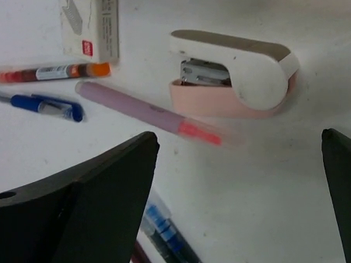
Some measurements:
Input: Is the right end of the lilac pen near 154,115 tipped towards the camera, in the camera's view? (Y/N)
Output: Y
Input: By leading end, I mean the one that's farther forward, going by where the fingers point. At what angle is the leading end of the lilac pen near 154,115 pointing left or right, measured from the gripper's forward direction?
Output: 68° left.
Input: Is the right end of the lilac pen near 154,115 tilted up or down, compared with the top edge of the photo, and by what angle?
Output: 21° down.
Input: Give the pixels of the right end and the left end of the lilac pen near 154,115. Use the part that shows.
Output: 224,141 and 75,85
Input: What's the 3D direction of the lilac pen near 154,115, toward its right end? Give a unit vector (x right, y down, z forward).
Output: (0.85, 0.34, -0.40)
